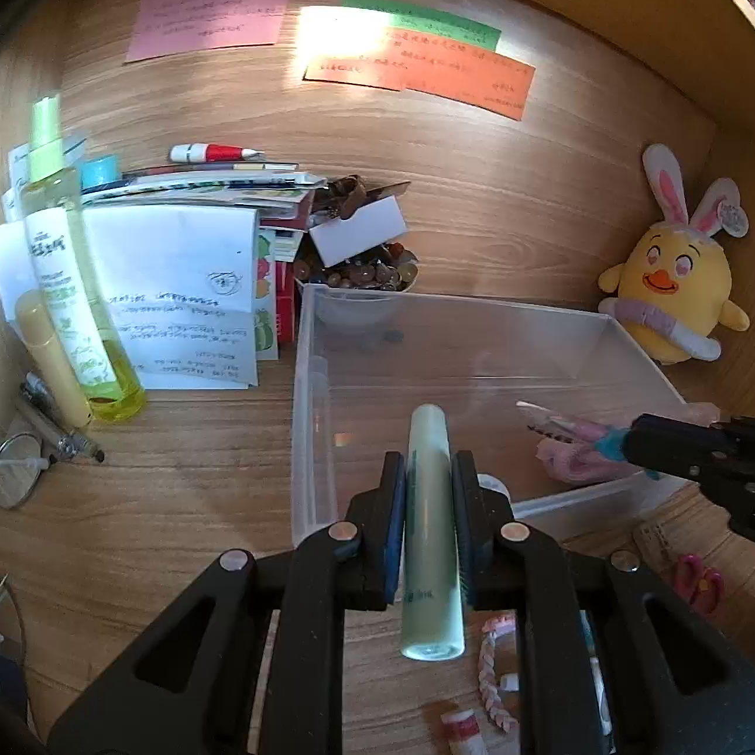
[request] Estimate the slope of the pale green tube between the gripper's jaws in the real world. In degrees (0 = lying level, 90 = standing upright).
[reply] 9°
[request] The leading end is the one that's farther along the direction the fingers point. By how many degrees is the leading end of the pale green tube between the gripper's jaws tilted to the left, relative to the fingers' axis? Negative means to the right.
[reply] 1
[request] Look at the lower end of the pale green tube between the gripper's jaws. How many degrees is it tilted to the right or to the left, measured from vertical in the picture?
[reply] 1° to the right
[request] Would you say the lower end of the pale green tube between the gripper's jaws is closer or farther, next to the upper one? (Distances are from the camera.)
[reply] Closer
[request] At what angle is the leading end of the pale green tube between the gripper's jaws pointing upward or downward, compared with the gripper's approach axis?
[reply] 17° upward
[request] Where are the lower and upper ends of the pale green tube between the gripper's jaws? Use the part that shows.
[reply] 433,661 and 427,404
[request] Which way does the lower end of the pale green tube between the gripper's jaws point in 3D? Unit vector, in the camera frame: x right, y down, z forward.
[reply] x=-0.10, y=0.54, z=-0.83
